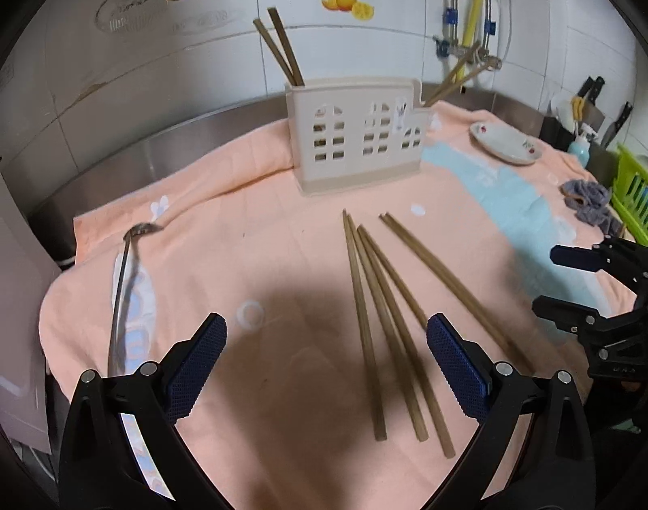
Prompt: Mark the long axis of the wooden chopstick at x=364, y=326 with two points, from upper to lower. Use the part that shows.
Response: x=344, y=209 and x=380, y=441

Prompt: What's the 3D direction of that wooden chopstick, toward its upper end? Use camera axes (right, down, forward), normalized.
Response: (-0.06, -0.75, 0.66)

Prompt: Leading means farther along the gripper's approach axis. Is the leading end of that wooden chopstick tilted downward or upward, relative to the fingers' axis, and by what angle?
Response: Up by 31°

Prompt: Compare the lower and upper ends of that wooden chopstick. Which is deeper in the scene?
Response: Upper

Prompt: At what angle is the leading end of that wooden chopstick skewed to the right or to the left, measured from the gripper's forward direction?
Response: Left by 4°

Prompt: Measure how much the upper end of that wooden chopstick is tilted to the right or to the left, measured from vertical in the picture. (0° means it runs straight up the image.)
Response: Left by 9°

